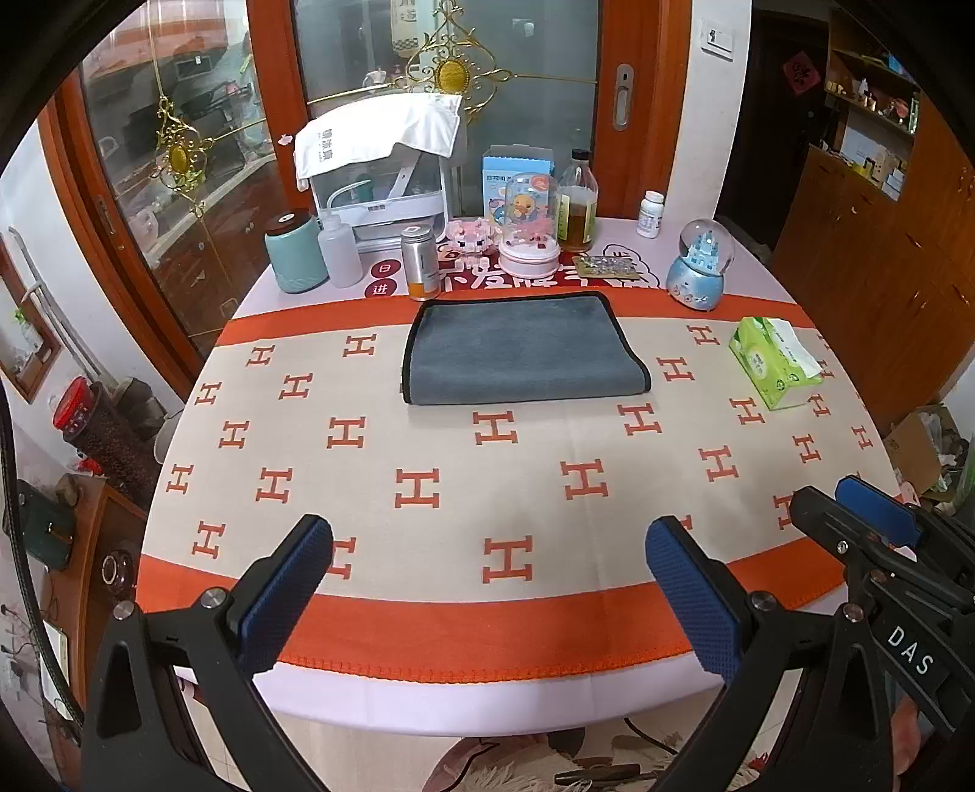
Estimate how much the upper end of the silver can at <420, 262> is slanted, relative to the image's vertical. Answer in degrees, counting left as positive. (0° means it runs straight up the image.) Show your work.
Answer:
Ends: upper <415, 225>; lower <426, 300>
Result: 8
